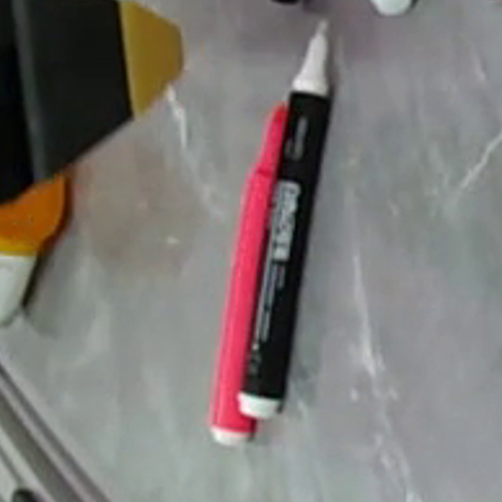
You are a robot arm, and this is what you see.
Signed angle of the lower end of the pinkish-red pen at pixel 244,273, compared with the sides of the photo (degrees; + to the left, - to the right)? 9
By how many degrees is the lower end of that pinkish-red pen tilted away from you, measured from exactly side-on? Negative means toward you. 3
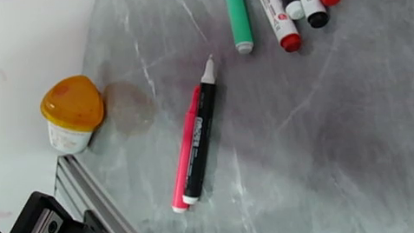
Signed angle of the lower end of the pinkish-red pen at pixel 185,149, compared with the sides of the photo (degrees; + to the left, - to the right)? 9
